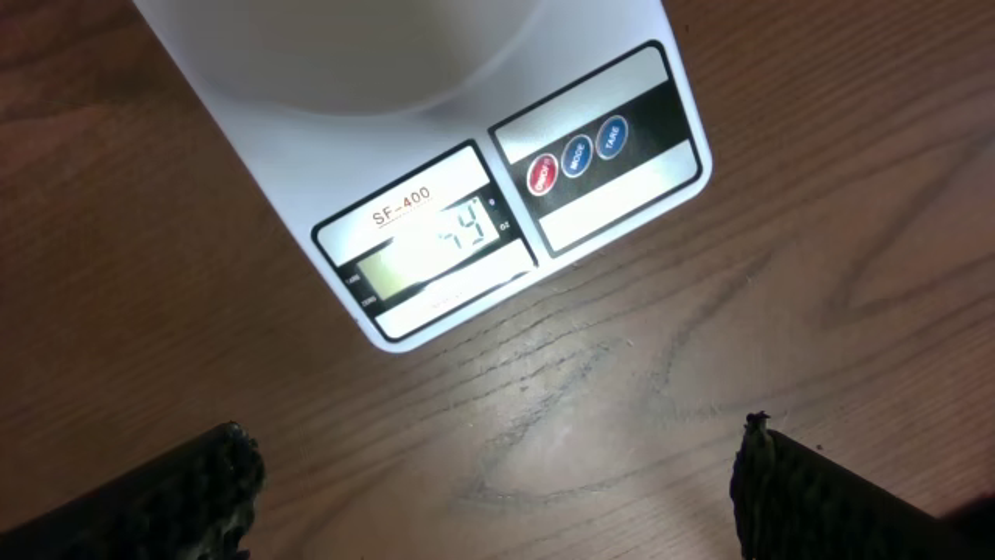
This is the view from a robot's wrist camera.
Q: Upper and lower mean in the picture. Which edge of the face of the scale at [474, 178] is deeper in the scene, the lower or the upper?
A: lower
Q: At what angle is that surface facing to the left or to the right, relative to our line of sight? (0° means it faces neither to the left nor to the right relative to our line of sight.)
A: 6 degrees right
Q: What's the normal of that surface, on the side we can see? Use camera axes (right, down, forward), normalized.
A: x=0.15, y=0.37, z=-0.92
